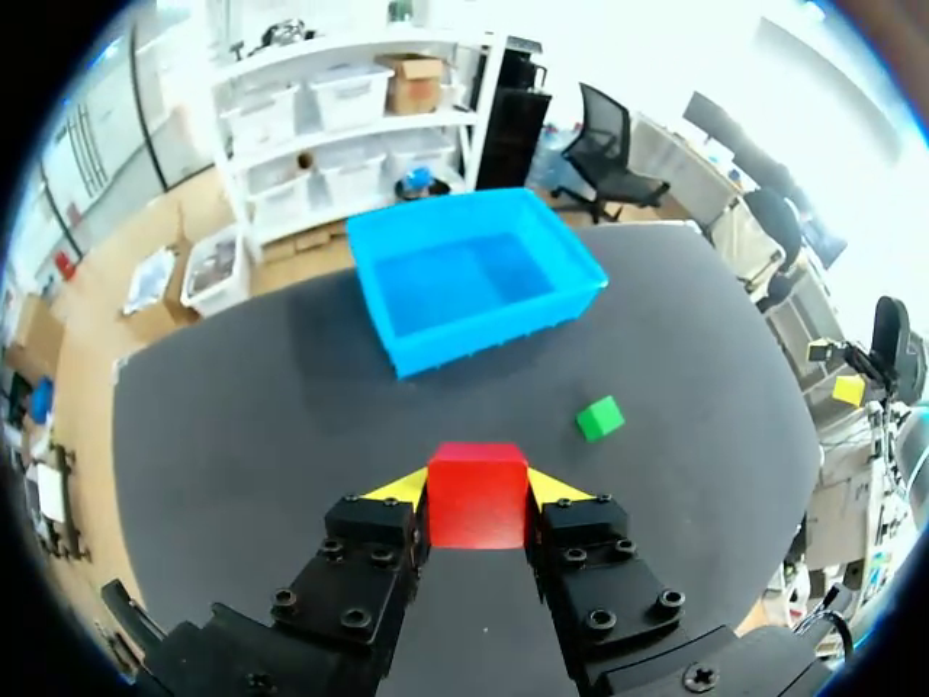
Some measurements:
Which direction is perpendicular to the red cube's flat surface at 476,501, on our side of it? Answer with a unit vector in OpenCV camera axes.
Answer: (-0.06, -0.18, -0.98)
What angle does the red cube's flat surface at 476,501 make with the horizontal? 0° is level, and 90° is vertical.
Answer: 21 degrees.
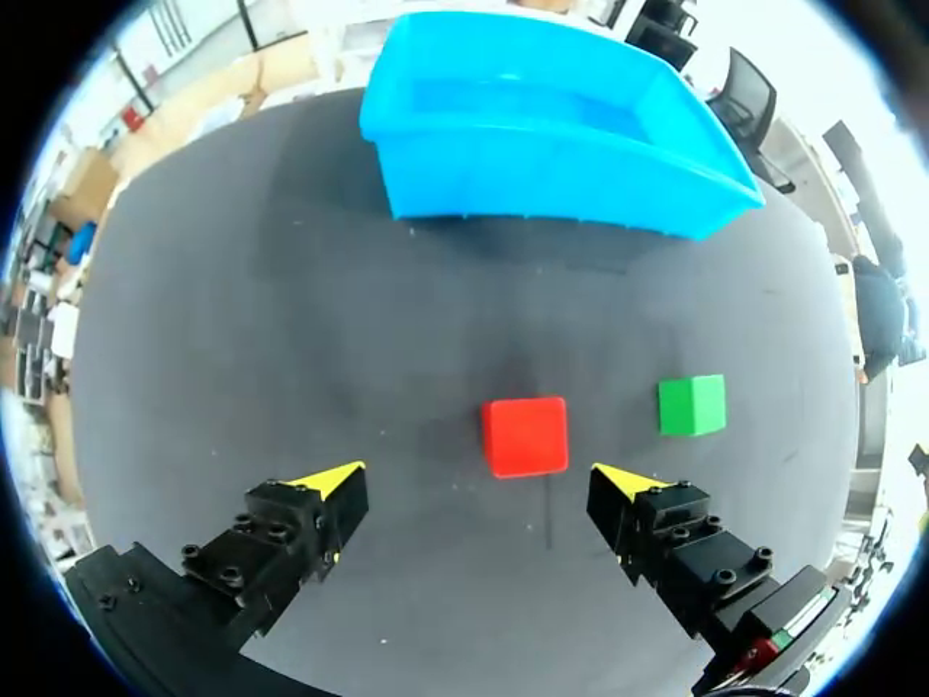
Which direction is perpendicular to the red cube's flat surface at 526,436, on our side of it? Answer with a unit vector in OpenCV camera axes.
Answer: (0.06, -0.17, -0.98)
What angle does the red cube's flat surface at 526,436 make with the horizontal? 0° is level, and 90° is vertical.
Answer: 1 degree.
